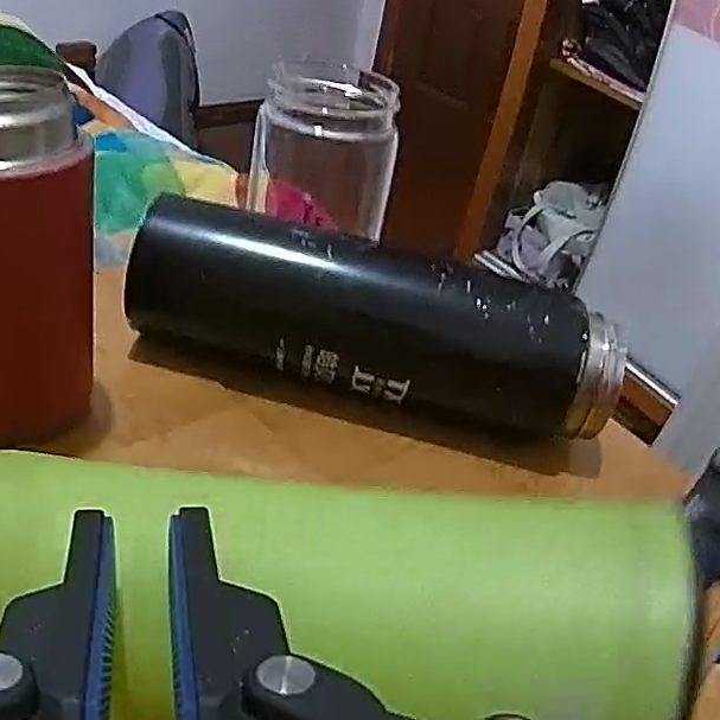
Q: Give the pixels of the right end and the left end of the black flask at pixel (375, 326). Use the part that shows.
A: (618, 397) and (128, 261)
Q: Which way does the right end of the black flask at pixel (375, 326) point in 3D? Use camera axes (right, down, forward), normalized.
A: (0.96, 0.27, 0.01)
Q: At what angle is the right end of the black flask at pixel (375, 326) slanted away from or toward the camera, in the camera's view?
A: 1° away.
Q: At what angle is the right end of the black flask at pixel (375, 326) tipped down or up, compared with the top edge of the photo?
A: 16° down.
